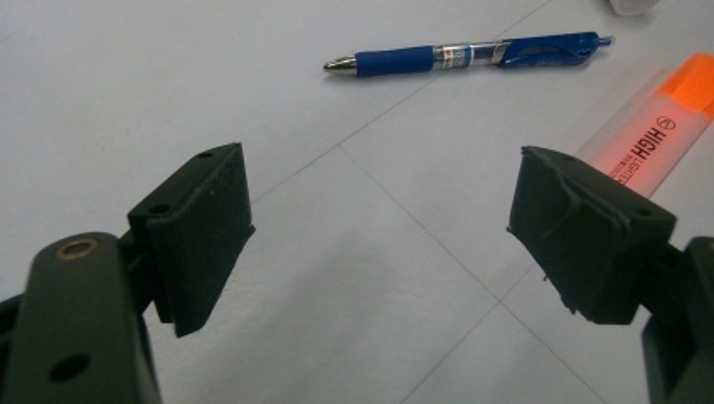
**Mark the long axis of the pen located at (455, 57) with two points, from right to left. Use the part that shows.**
(612, 45) and (323, 66)

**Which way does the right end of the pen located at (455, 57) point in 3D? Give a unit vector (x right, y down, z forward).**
(0.99, -0.09, 0.05)

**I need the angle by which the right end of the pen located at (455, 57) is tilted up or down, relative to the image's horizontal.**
up by 4°

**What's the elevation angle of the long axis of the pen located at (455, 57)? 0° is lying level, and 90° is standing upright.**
0°

